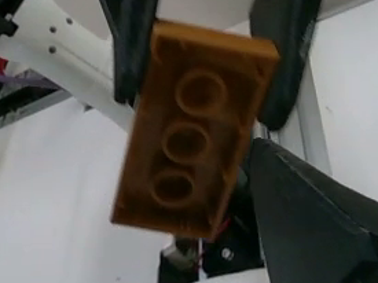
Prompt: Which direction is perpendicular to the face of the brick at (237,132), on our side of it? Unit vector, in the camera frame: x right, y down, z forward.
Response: [0.01, 0.61, -0.79]

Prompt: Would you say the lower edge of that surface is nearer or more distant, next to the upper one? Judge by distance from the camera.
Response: more distant

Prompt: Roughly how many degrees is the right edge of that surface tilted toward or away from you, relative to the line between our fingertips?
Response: 4° toward

